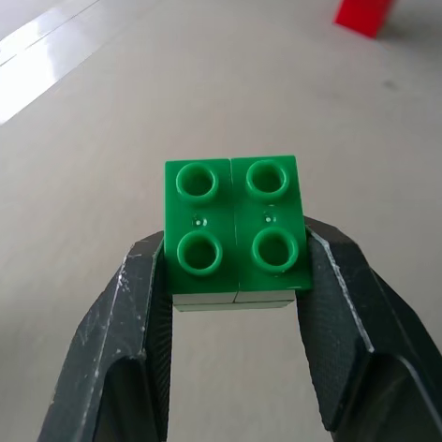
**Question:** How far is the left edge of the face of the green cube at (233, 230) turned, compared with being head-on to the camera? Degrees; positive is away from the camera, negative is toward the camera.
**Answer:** -2

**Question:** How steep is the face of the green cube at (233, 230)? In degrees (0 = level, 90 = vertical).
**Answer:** 15°

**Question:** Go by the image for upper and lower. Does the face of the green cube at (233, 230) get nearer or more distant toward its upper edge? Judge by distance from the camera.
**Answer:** more distant

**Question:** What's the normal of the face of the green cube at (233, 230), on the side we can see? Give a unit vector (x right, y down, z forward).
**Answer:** x=0.00, y=-0.29, z=-0.96

